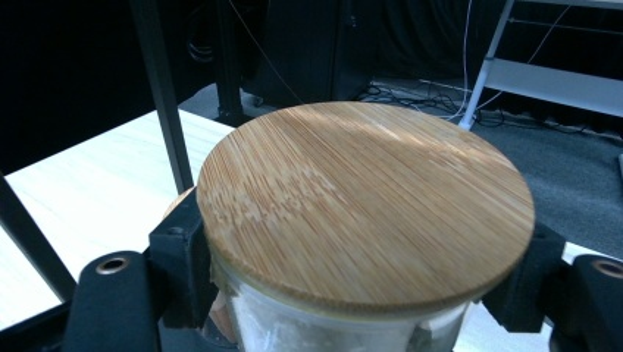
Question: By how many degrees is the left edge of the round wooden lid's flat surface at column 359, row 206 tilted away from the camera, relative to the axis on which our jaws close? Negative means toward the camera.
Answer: 0

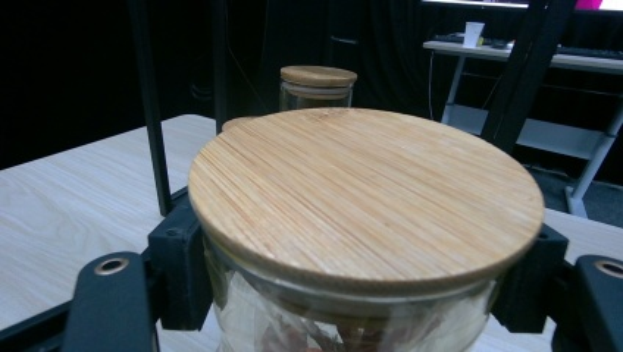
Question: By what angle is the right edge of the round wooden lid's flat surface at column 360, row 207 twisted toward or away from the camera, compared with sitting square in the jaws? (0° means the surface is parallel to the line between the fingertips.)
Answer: 1° away

